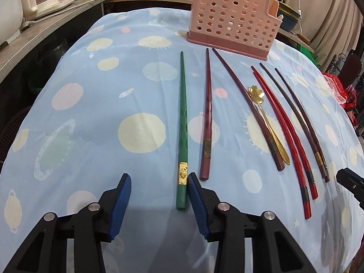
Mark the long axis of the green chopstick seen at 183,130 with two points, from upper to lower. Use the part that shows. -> 181,51 and 180,210
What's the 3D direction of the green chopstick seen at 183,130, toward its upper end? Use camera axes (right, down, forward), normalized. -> x=0.01, y=-0.83, z=0.56
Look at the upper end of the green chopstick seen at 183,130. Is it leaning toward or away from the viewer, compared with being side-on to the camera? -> Away
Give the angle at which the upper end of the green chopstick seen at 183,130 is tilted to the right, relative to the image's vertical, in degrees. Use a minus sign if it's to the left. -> 0
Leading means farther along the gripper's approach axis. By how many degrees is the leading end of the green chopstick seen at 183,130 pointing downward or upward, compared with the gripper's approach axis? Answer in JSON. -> {"direction": "up", "degrees": 41}
